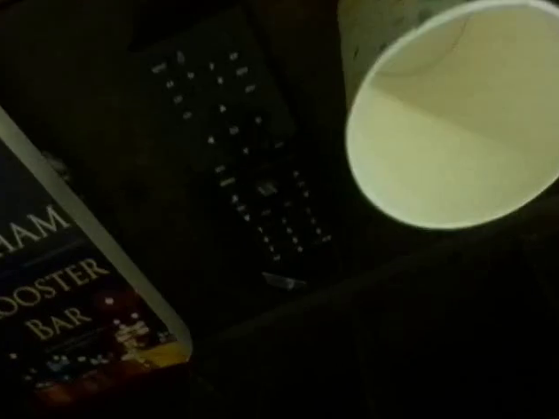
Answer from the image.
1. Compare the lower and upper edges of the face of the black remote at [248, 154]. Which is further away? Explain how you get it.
Normal (right, down, forward): x=0.13, y=0.61, z=-0.78
Result: the lower edge
